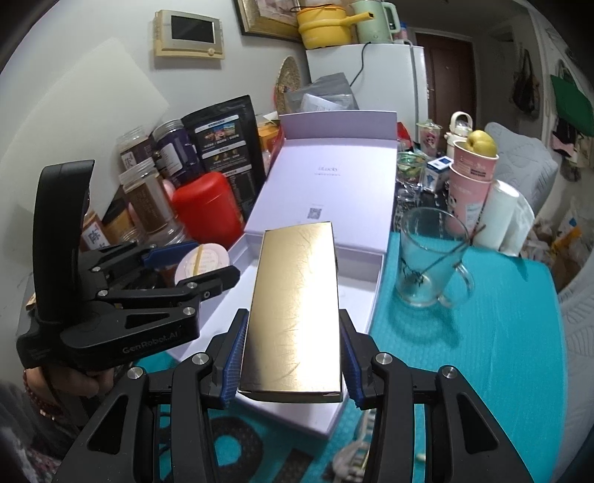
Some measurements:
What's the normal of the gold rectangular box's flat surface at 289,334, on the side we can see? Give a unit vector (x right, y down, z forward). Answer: [-0.20, -0.69, -0.70]
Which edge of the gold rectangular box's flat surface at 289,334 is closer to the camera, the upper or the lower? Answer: The lower edge.
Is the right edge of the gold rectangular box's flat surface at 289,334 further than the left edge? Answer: No.
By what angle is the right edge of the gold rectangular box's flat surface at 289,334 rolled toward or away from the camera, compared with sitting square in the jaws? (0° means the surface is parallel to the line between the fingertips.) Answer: 13° toward the camera.
